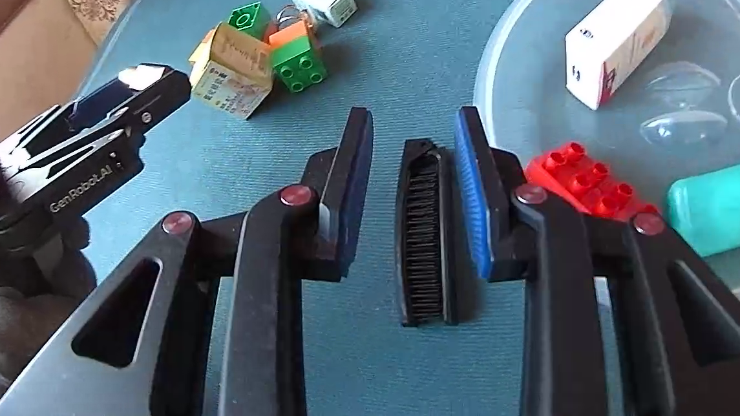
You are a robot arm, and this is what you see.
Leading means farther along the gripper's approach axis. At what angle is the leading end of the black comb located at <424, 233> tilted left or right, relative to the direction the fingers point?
0 degrees.
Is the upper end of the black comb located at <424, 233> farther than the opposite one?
Yes.
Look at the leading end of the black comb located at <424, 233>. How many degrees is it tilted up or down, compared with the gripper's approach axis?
Up by 26 degrees.
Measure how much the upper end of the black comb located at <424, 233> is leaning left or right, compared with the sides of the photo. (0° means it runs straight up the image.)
Left by 1 degree.
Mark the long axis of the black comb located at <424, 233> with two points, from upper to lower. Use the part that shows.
<422, 139> and <426, 325>
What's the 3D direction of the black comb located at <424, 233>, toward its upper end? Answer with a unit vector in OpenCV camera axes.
x=0.06, y=-0.93, z=0.37
